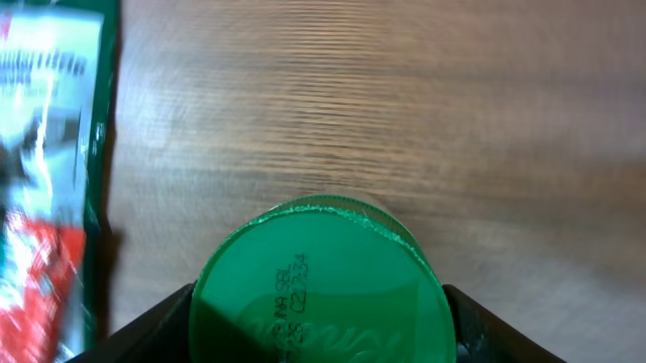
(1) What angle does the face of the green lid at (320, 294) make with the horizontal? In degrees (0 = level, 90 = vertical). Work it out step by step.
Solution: Normal (right, down, forward): (-0.06, 0.00, -1.00)
Up: (-0.04, 0.00, -1.00)
Result: 1 degree.
